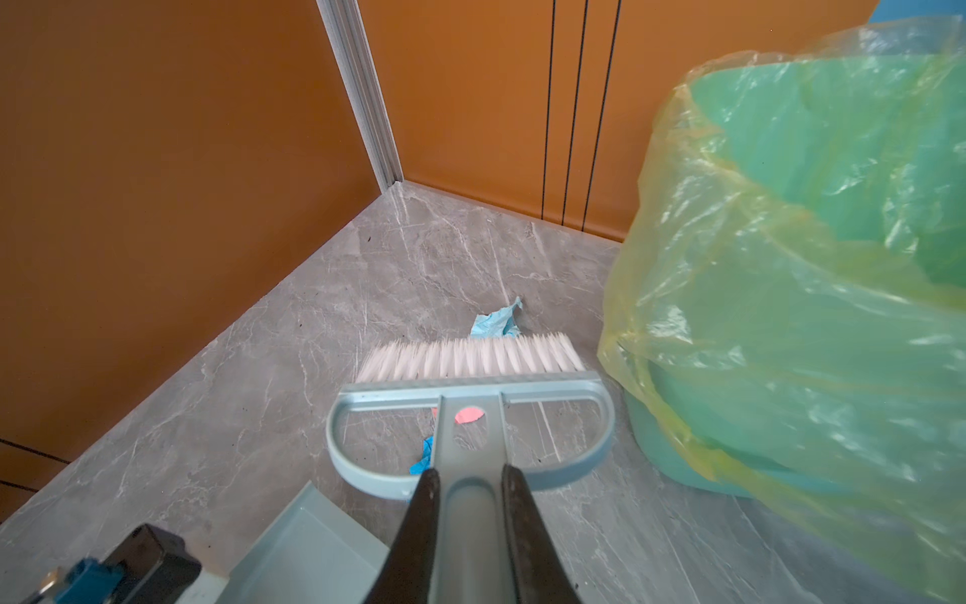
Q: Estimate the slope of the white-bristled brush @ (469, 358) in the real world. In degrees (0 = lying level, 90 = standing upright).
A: 7°
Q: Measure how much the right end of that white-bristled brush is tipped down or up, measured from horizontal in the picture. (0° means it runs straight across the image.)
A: 4° up
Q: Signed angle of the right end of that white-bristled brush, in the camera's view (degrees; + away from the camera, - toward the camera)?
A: 3
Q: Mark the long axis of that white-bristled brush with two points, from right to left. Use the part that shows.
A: (583, 351) and (355, 365)
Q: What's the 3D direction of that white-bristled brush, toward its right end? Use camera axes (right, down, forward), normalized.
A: (0.99, -0.05, 0.09)
